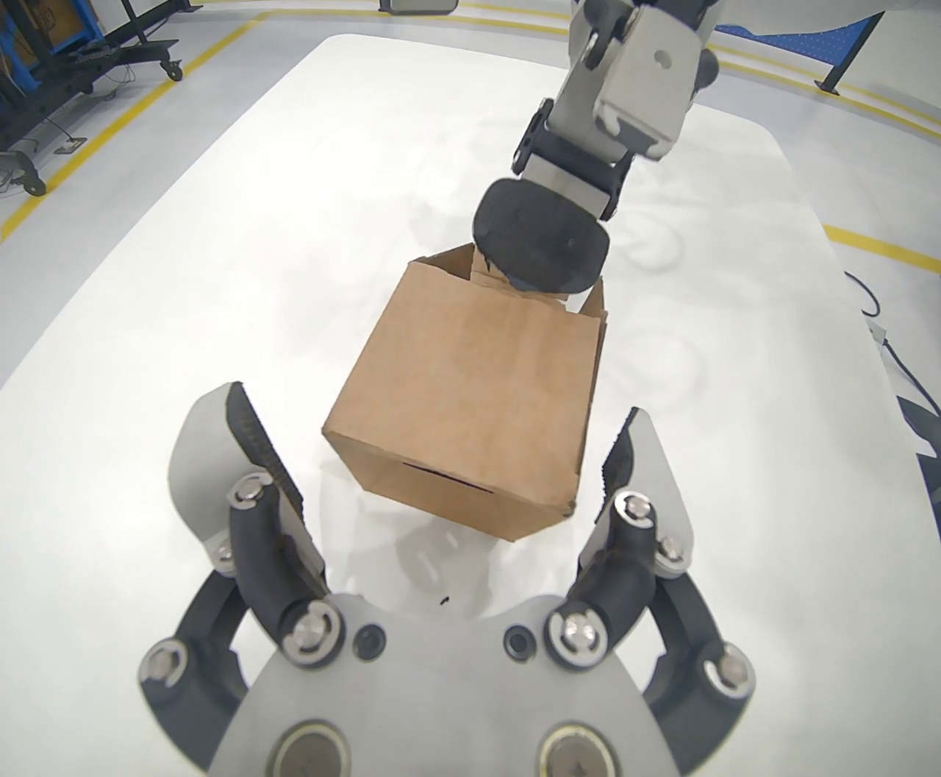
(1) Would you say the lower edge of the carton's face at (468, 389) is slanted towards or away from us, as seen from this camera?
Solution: towards us
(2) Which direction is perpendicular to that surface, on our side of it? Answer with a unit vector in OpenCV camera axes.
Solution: (0.12, -0.45, -0.89)
